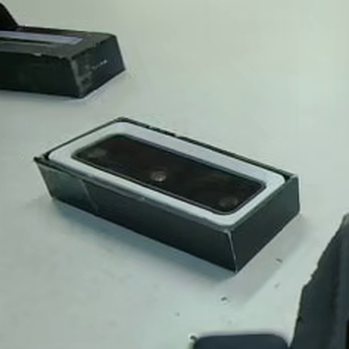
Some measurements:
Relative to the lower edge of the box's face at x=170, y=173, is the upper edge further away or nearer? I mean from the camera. Further away.
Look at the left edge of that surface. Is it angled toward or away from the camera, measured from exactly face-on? Away.
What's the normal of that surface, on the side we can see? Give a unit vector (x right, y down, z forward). x=-0.18, y=-0.83, z=-0.53
